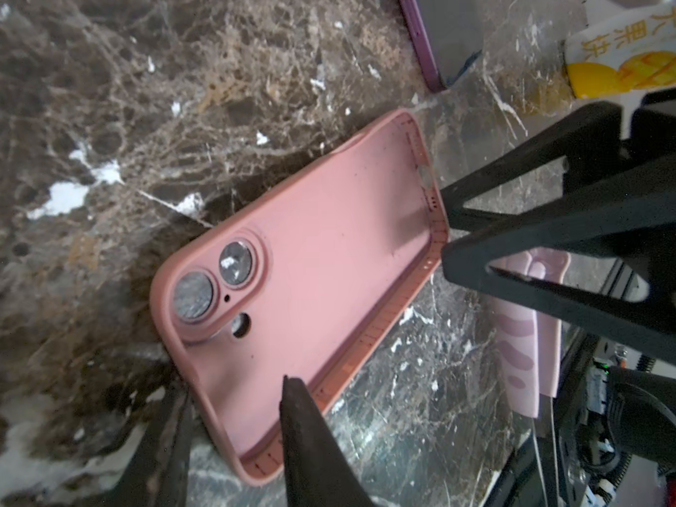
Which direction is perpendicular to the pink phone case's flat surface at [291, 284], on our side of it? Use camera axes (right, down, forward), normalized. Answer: [0.76, 0.03, -0.65]
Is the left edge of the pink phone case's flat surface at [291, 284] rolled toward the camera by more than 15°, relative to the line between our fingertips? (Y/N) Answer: Y
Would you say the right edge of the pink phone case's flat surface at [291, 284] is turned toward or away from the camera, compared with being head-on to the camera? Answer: Away
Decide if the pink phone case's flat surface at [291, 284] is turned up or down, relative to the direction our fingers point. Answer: Up
